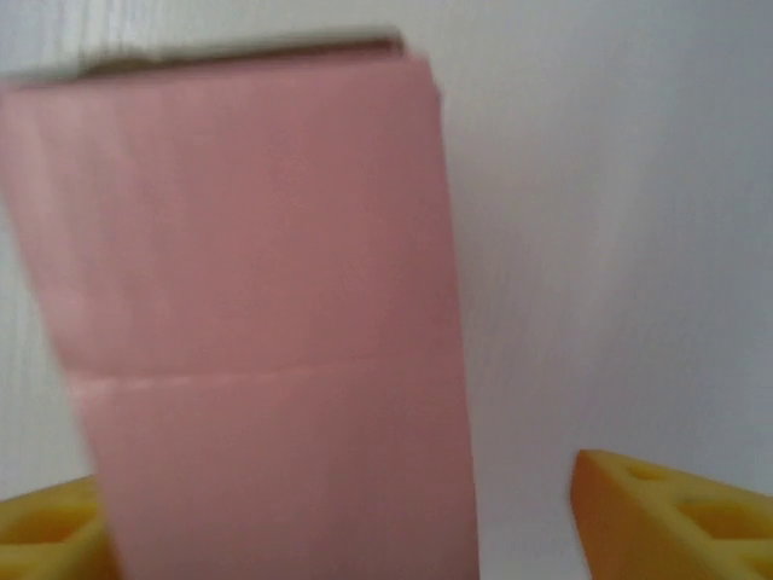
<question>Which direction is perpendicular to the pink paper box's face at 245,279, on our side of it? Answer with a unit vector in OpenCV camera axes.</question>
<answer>(0.07, 0.24, -0.97)</answer>
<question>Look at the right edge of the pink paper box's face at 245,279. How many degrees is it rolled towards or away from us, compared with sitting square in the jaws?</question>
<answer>Away by 5 degrees</answer>
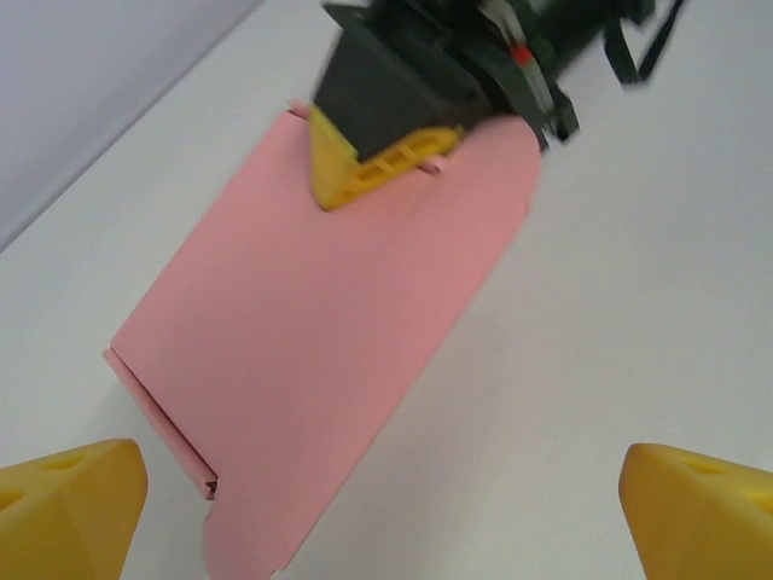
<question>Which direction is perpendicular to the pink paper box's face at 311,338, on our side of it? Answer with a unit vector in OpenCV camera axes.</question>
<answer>(-0.40, -0.32, -0.86)</answer>
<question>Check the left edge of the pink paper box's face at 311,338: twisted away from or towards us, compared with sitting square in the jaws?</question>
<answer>Away</answer>
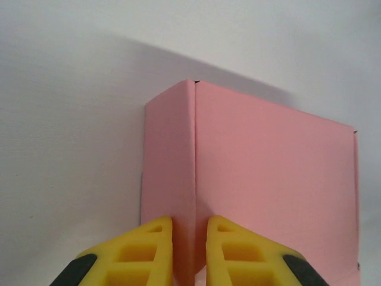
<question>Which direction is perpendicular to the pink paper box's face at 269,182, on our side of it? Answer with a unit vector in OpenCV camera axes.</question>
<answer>(0.57, -0.08, -0.82)</answer>
